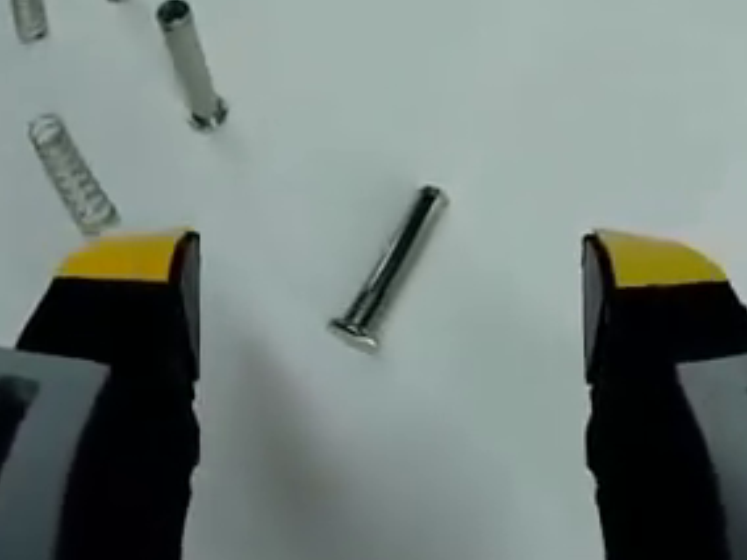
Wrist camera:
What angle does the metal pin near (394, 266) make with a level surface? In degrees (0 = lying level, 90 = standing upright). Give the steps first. Ends: lower (349, 342); upper (438, 188)
Axis, upper to lower (right, down, forward): [-0.47, 0.82, -0.31]
Up: [0.05, -0.37, -0.93]
Result: 2°
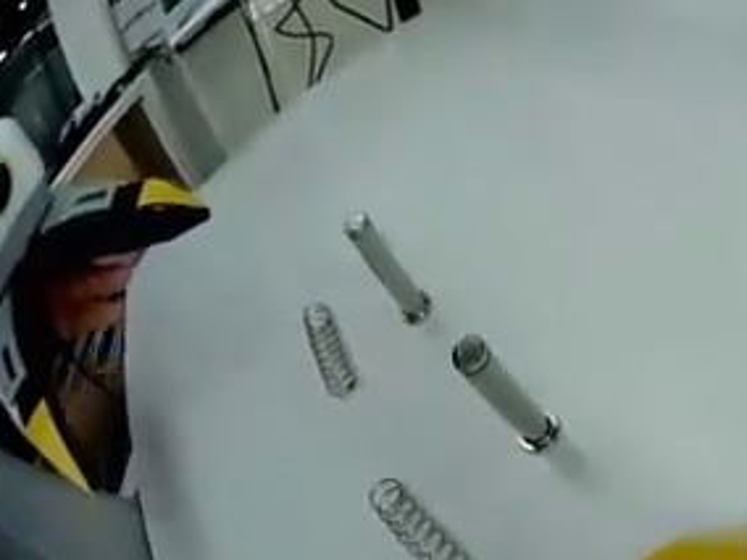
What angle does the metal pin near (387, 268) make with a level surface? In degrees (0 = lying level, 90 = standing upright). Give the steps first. Ends: upper (351, 217); lower (426, 317)
Axis, lower to upper (right, down, forward): [-0.51, -0.57, -0.64]
Up: [-0.51, -0.65, -0.56]
Result: 83°
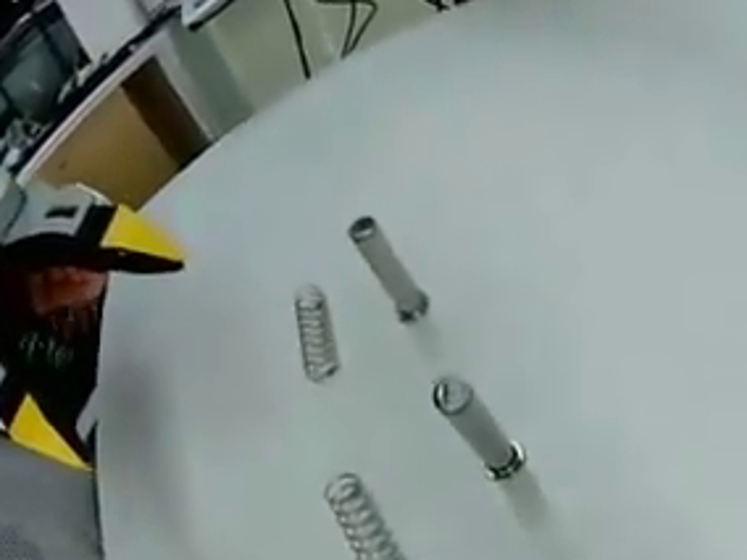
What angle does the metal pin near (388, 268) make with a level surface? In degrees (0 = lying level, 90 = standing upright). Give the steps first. Ends: upper (357, 220); lower (421, 317)
Axis, lower to upper (right, down, forward): [-0.46, -0.62, -0.64]
Up: [-0.42, -0.66, -0.62]
Result: 87°
